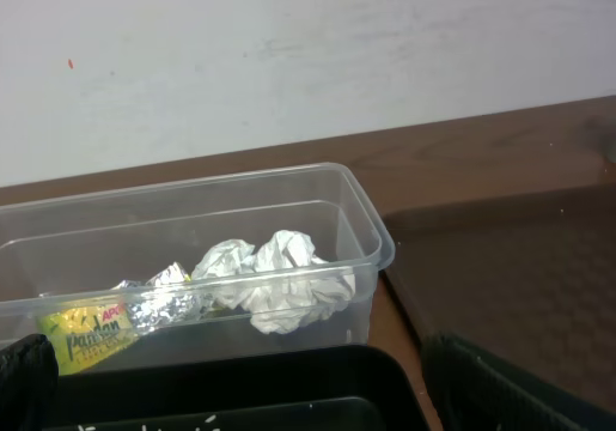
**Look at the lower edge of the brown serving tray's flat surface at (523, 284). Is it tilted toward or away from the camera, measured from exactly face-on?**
toward

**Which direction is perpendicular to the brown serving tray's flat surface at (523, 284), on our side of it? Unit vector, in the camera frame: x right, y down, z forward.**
x=-0.04, y=-0.83, z=-0.55

